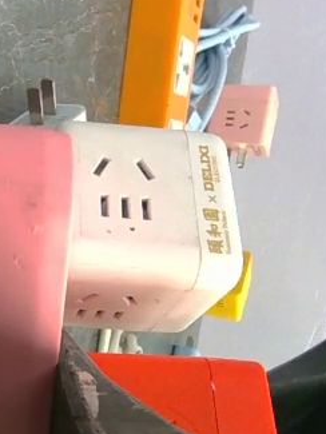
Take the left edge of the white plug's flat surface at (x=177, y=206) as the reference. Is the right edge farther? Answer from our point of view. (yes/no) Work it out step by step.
Normal (right, down, forward): x=0.33, y=-0.51, z=-0.79
Result: Yes.

